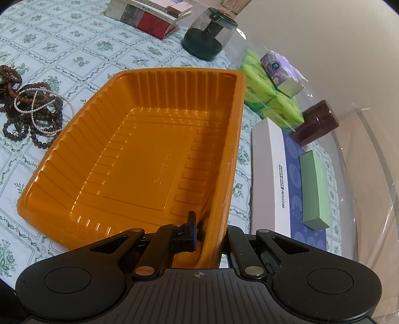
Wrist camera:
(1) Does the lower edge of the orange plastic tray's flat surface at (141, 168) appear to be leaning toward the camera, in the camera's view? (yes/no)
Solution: Yes
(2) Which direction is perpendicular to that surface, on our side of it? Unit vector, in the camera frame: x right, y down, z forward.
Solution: x=-0.04, y=-0.59, z=-0.80
